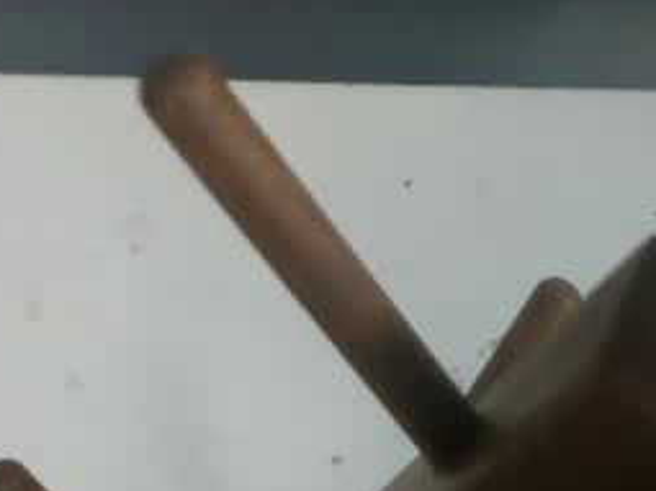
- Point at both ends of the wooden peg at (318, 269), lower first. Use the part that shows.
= (466, 455) and (157, 66)
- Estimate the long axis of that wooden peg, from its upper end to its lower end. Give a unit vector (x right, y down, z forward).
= [0.56, 0.71, 0.43]
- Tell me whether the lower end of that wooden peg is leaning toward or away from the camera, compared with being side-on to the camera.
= away
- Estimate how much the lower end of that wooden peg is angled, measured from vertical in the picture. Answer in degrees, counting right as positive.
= 39
